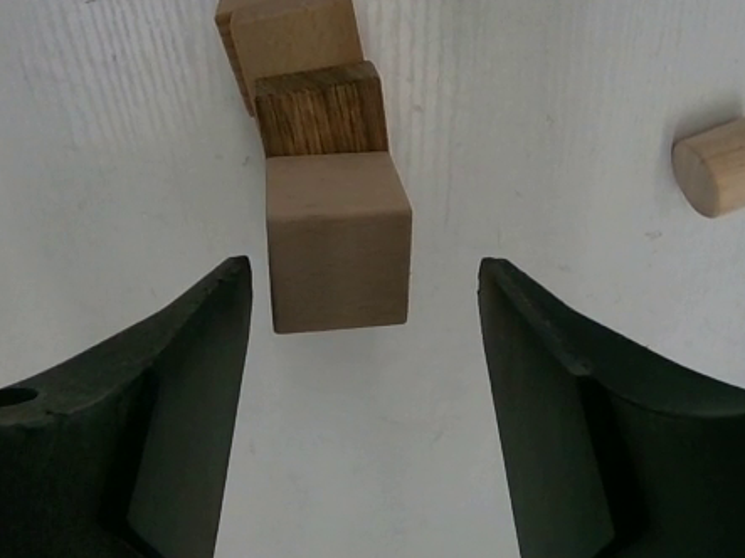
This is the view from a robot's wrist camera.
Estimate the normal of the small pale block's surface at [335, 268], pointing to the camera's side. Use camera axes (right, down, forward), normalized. (0.13, 0.56, -0.82)
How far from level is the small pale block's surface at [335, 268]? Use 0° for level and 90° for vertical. 1°
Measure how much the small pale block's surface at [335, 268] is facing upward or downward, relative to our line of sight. Downward by 33°
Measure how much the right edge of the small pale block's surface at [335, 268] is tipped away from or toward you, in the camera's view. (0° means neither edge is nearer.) Away from me by 5°
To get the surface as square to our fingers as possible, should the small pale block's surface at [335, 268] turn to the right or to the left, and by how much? Turn it to the left by 9°
